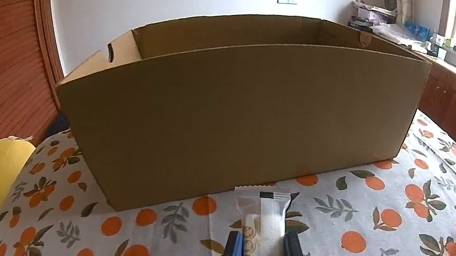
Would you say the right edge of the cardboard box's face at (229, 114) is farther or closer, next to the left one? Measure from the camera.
farther

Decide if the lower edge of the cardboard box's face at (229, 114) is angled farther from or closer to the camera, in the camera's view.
farther from the camera

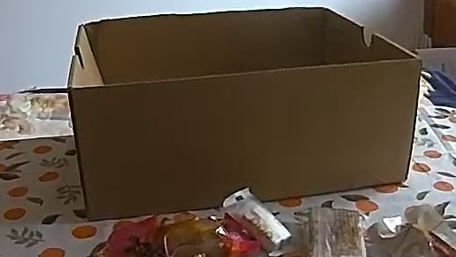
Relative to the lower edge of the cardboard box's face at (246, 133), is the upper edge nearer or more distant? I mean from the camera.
nearer

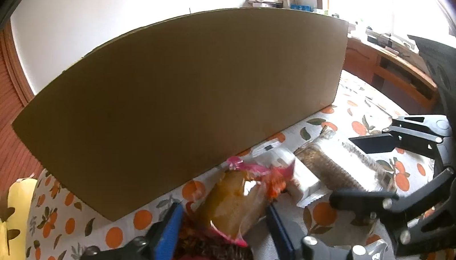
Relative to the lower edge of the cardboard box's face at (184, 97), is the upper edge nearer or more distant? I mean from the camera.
nearer

